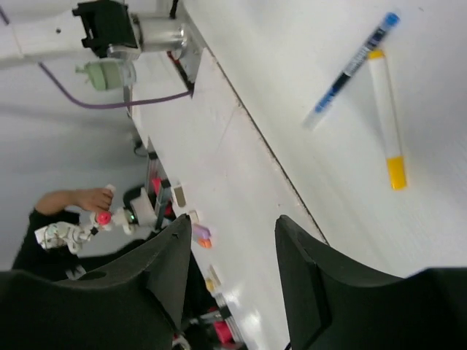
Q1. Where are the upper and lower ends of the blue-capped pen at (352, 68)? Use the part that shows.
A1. (394, 13) and (316, 113)

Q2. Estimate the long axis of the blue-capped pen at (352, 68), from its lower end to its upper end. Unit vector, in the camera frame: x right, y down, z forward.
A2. [0.29, -0.49, -0.82]

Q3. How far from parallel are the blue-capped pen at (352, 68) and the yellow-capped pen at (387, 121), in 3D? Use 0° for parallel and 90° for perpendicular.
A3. 60°

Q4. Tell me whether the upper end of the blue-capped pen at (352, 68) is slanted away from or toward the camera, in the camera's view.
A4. toward

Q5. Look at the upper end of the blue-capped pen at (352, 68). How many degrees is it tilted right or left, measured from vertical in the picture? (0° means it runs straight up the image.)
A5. 38° right

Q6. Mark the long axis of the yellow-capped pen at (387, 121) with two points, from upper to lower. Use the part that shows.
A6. (375, 50) and (399, 189)

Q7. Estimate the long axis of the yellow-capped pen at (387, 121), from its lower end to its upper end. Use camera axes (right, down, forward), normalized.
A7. [-0.24, -0.96, -0.11]

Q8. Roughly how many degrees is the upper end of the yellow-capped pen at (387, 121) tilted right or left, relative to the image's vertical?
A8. 10° left

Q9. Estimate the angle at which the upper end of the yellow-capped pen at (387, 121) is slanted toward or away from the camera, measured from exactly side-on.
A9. 3° toward

